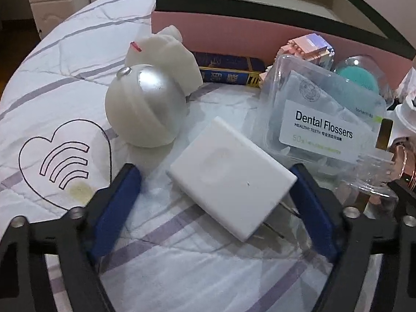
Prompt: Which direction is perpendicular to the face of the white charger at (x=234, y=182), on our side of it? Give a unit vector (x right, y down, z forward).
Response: (-0.19, -0.11, -0.98)

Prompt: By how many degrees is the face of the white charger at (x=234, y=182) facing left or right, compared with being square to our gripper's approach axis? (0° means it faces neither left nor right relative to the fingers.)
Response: 13° left

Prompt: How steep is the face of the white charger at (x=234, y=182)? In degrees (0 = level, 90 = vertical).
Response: 29°

